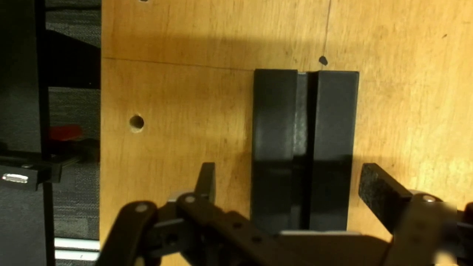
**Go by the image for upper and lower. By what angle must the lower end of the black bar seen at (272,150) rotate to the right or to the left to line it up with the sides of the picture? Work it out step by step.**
Ends: lower (270,233); upper (274,69)
Result: Turn it 1° to the right

